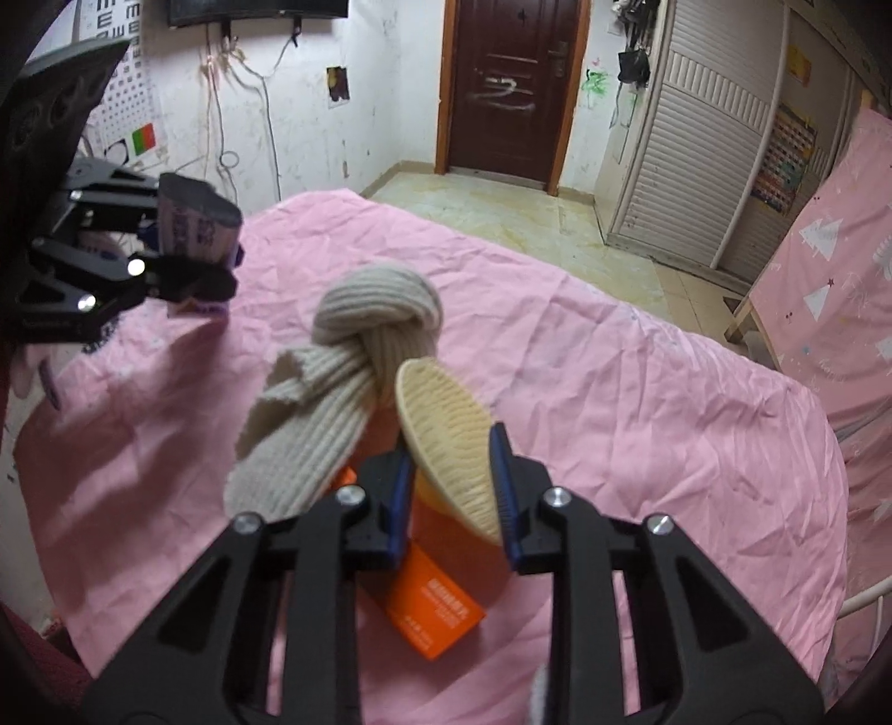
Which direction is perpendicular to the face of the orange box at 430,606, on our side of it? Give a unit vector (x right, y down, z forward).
x=0.01, y=-0.66, z=-0.75
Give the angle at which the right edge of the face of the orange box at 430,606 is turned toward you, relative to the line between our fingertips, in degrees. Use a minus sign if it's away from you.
-1
